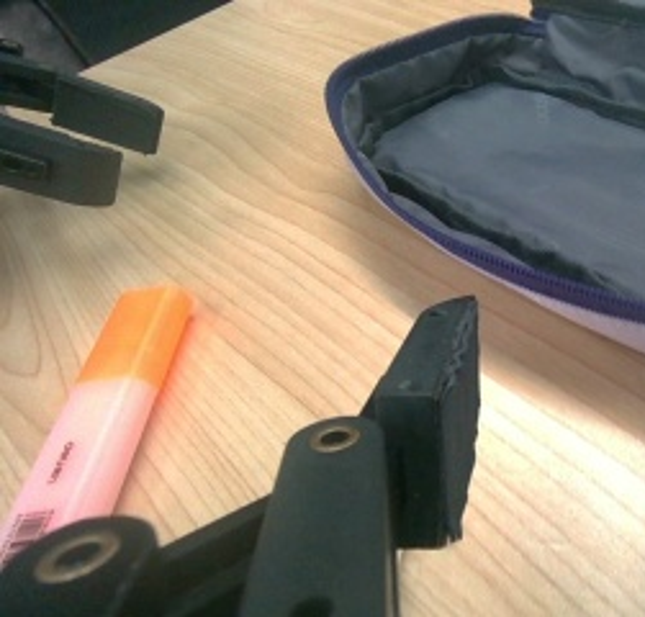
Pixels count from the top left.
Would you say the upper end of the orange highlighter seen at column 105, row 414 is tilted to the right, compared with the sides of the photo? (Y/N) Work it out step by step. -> Ends: upper column 167, row 285; lower column 28, row 568
Result: Y
